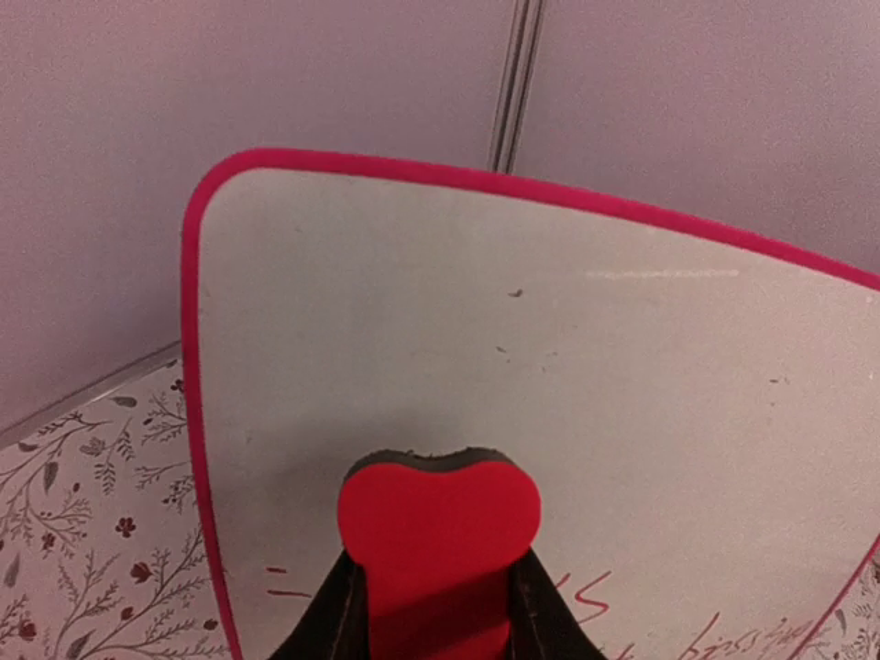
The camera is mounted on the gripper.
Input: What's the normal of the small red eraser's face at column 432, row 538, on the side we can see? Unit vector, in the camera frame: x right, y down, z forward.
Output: [0.07, -0.14, -0.99]
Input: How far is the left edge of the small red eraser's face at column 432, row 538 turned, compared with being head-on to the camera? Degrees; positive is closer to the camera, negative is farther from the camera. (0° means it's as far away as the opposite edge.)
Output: 3
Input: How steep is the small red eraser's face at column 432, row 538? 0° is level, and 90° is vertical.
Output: 42°
